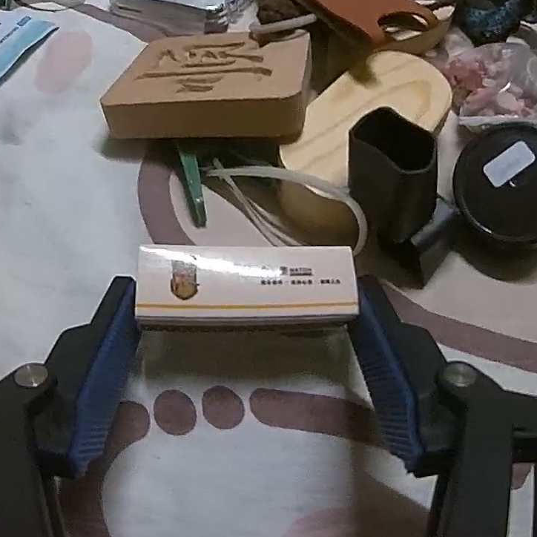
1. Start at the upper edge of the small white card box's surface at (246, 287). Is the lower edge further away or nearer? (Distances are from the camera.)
nearer
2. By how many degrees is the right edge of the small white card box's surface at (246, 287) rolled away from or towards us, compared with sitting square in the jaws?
6° away
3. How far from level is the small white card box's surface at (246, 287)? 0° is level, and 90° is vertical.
6°
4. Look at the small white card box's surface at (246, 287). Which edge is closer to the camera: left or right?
left
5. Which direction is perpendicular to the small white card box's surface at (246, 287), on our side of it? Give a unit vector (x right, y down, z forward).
[0.18, -0.34, -0.92]
